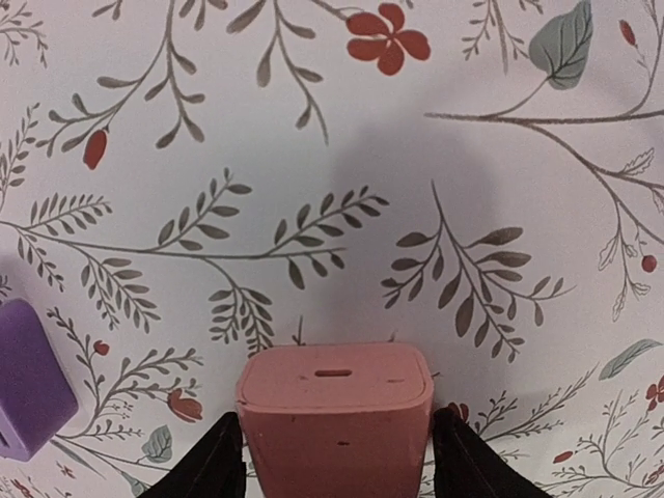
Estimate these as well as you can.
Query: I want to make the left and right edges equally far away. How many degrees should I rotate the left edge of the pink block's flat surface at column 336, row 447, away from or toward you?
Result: Turn it toward me by 1°
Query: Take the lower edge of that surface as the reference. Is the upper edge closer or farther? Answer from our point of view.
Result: Closer
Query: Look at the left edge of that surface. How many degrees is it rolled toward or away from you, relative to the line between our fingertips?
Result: Away from me by 1°
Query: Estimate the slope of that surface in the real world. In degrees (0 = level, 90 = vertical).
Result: 0°
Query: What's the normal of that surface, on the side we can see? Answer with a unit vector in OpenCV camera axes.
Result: (-0.02, 0.23, -0.97)
